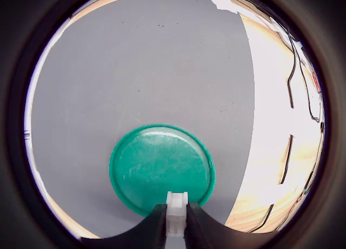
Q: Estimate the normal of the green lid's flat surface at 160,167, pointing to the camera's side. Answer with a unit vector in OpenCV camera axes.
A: (-0.03, 0.00, -1.00)
